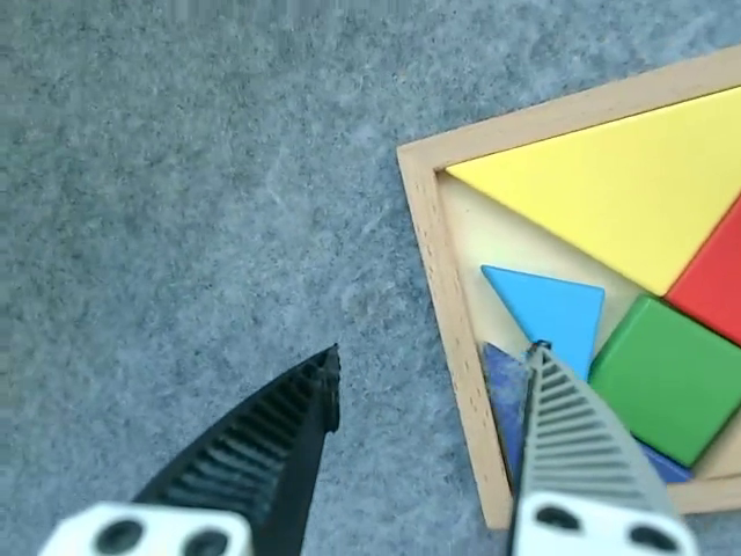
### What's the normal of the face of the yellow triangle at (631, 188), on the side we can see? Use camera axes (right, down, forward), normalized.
x=-0.24, y=0.09, z=-0.97

